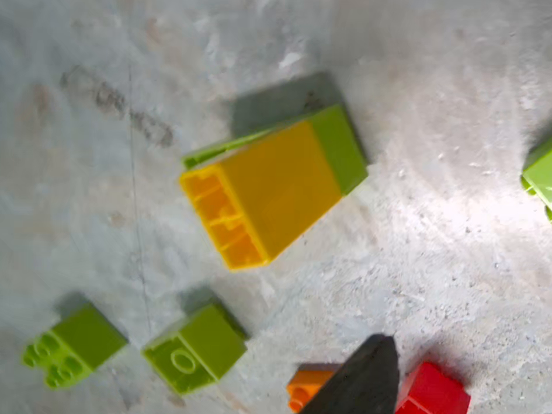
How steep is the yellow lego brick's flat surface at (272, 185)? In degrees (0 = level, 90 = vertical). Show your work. Normal (right, down, forward): x=0.57, y=-0.14, z=-0.81
Up: x=-0.57, y=0.47, z=-0.67
Result: 81 degrees
